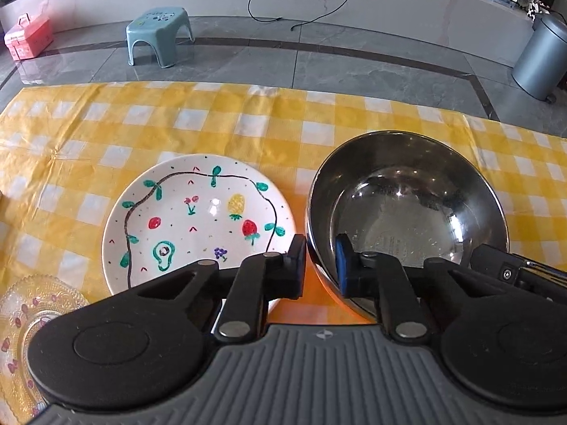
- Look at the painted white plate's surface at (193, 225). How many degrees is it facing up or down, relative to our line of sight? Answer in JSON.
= {"direction": "up", "degrees": 25}
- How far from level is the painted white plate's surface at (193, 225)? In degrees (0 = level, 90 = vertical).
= 1°.
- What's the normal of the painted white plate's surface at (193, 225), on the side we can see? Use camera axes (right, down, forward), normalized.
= [0.03, -0.45, -0.89]
